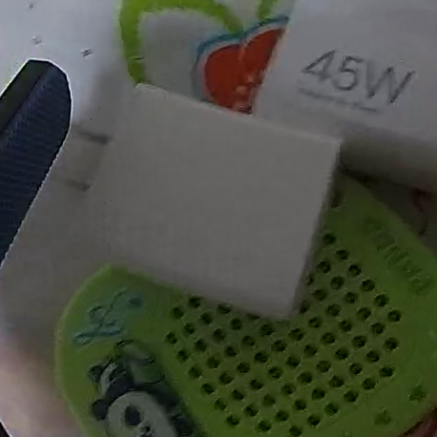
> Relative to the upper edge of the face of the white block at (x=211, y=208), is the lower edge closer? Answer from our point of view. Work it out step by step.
Normal (right, down, forward): (-0.17, -0.16, -0.97)
Result: yes
